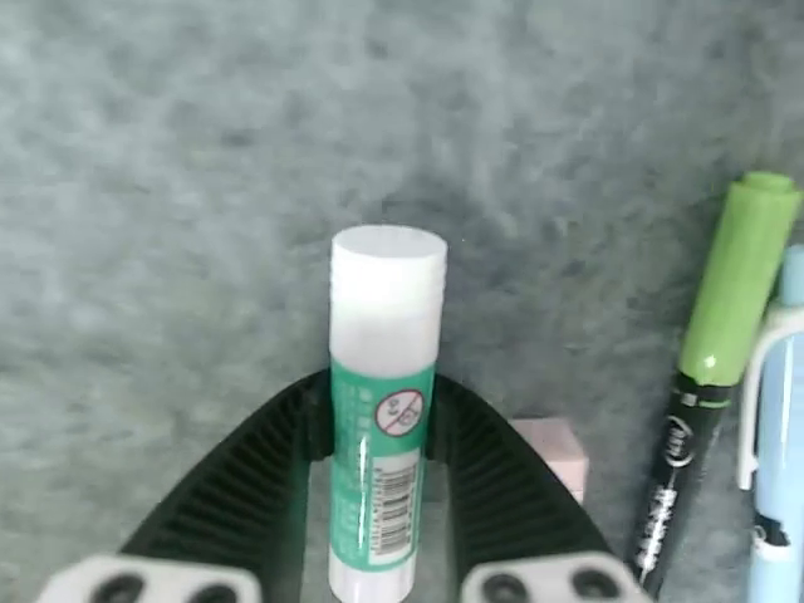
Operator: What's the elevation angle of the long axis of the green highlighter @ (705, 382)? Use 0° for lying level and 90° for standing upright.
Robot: 3 degrees
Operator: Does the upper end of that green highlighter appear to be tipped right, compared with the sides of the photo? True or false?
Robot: true
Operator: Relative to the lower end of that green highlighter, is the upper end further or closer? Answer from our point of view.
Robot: closer
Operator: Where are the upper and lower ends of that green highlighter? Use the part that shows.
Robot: (771, 173) and (640, 590)
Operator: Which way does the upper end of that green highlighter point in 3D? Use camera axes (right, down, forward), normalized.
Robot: x=0.07, y=-0.92, z=-0.38
